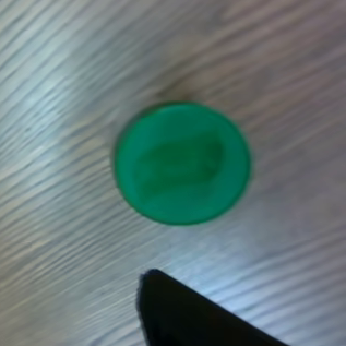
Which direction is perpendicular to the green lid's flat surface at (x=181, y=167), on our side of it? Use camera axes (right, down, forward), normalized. [0.16, 0.20, -0.97]
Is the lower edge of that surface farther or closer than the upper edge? farther
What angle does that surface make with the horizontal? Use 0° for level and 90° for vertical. 2°
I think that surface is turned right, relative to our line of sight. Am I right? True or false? true
